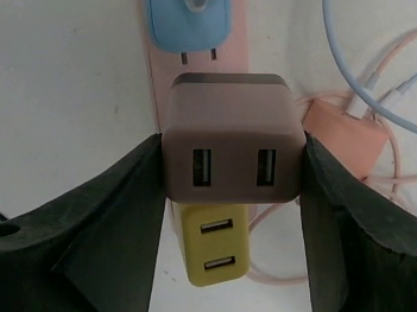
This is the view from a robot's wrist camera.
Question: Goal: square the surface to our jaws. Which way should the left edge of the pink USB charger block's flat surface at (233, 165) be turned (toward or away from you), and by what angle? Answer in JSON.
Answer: {"turn": "away", "degrees": 3}

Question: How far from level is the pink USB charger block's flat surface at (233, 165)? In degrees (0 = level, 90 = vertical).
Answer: 13 degrees

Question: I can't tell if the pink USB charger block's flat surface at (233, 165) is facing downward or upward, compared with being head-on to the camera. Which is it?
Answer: down

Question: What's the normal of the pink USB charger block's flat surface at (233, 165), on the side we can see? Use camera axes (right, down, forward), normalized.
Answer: [-0.03, 0.49, -0.87]

